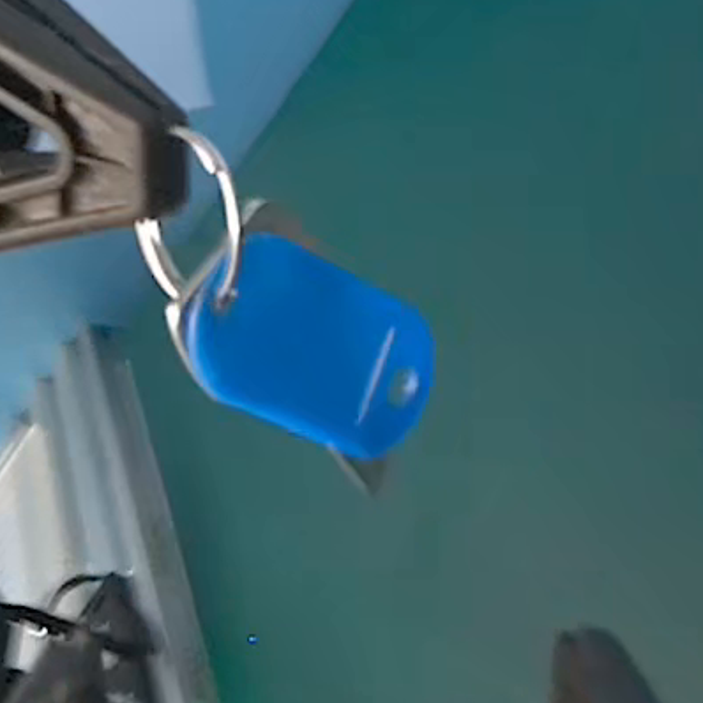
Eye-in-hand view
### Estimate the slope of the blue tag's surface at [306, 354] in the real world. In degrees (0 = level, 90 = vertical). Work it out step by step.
Normal (right, down, forward): x=0.36, y=0.06, z=-0.93
Up: x=-0.73, y=-0.40, z=-0.56
Result: 76 deg

